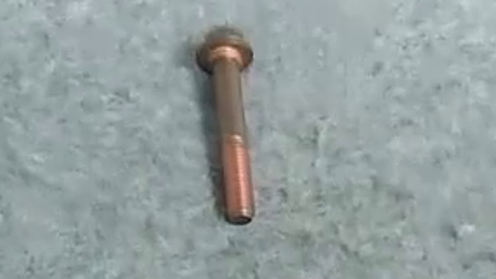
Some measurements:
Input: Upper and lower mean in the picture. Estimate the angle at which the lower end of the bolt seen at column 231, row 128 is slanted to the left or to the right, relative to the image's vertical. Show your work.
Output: Ends: lower column 240, row 223; upper column 221, row 26
Result: 6° right
